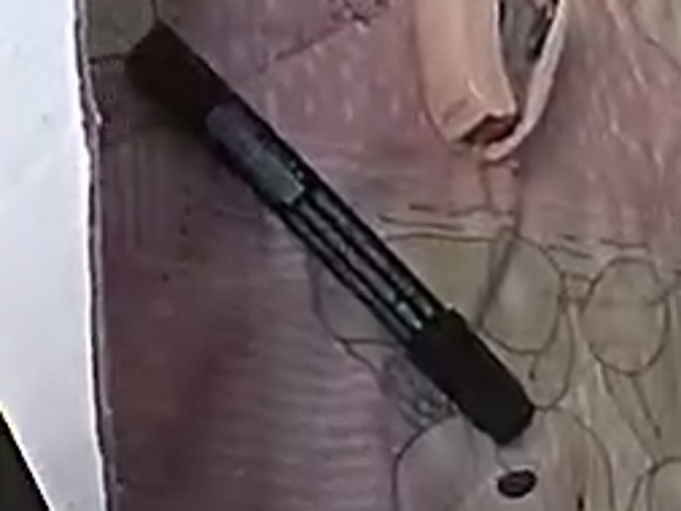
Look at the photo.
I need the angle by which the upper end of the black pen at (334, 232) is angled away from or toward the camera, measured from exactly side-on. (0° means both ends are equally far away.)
9° toward the camera.
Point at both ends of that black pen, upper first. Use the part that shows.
(136, 36) and (525, 432)
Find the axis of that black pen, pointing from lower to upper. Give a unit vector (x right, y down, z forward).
(-0.70, -0.69, -0.17)
